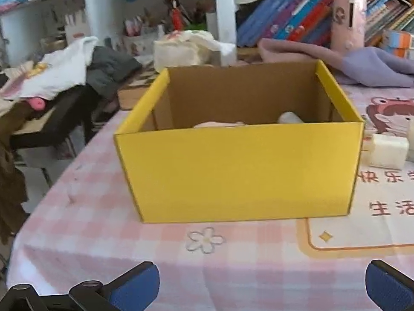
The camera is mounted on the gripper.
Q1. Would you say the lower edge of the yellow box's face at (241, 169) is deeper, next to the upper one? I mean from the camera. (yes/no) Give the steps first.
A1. Normal (right, down, forward): x=-0.10, y=0.55, z=-0.83
Result: Yes.

